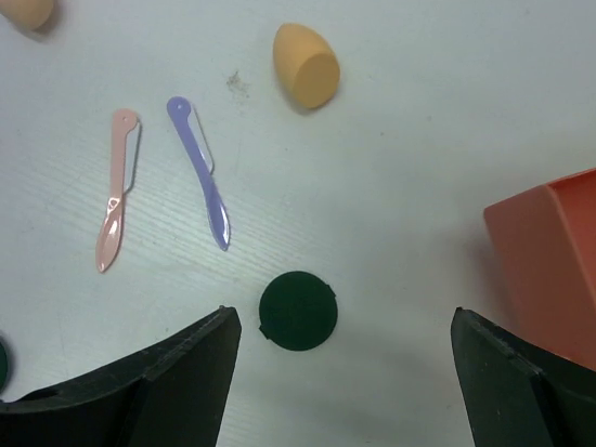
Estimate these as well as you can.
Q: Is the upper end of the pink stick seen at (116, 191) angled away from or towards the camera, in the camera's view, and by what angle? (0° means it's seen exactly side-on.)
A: 11° away from the camera
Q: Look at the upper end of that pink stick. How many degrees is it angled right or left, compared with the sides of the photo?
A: 5° right
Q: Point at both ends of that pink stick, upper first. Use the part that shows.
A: (123, 108) and (108, 272)
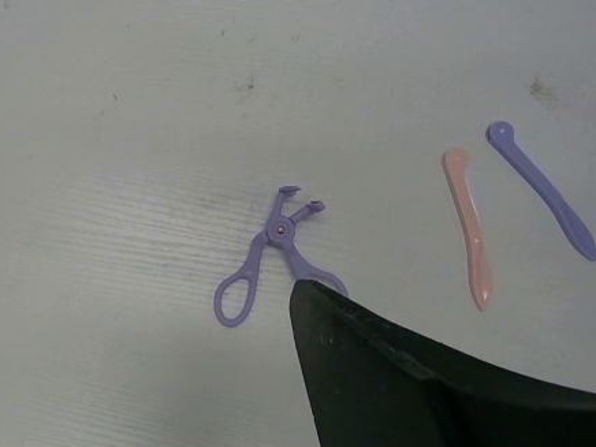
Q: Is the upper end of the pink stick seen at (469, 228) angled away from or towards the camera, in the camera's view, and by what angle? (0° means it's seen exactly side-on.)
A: 3° away from the camera
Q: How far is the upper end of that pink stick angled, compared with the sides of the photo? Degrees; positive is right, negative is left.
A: -13
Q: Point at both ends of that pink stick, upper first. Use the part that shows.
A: (450, 149) and (488, 310)
